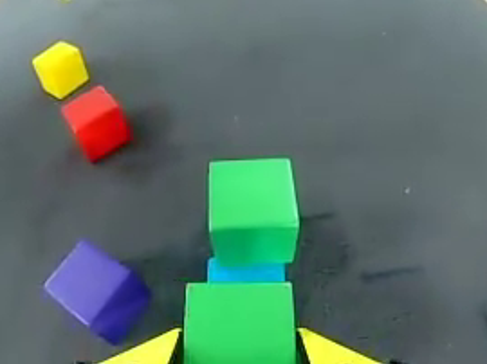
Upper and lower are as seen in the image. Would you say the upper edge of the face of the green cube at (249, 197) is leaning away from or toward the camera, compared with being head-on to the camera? away
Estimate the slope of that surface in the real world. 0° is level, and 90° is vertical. 2°
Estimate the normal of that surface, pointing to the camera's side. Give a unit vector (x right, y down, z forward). x=-0.04, y=-0.59, z=-0.80
